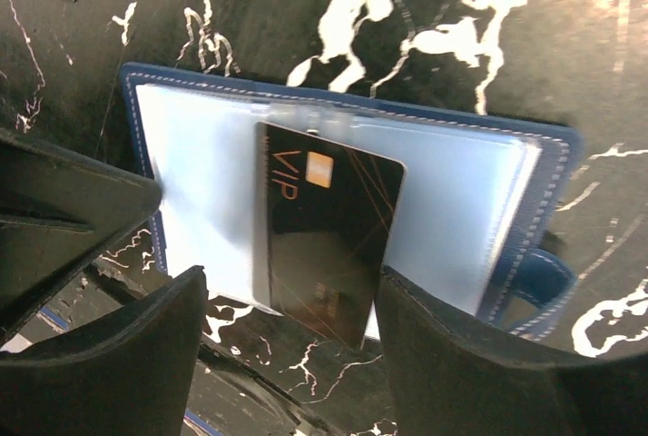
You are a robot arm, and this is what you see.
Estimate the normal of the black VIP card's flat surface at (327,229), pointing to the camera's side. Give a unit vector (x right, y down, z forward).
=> x=-0.30, y=0.42, z=-0.86
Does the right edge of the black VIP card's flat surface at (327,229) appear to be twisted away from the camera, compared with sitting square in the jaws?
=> no
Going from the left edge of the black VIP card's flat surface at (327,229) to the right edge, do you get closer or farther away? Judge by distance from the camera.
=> closer
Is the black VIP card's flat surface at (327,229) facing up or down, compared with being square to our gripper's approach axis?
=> up
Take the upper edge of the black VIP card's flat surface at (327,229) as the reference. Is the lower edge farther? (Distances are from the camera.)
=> yes
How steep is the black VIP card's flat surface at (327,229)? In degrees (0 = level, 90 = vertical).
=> 5°
